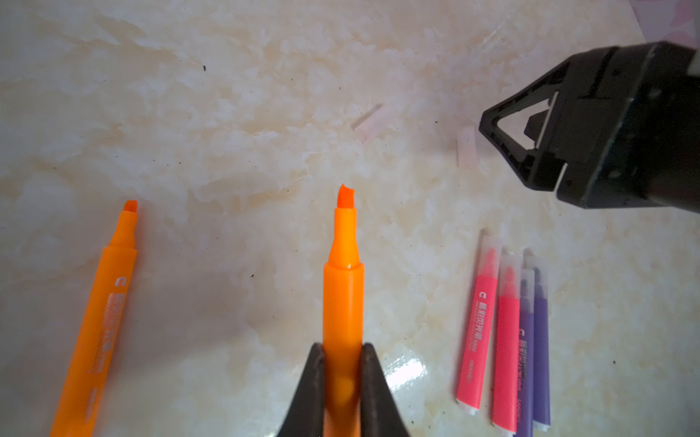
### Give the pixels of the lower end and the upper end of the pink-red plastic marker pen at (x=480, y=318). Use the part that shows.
(x=468, y=413) and (x=491, y=236)

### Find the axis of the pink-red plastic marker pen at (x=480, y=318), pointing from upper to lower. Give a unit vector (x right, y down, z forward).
x=-0.31, y=0.90, z=-0.32

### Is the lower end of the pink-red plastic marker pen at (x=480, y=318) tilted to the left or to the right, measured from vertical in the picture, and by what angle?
8° left

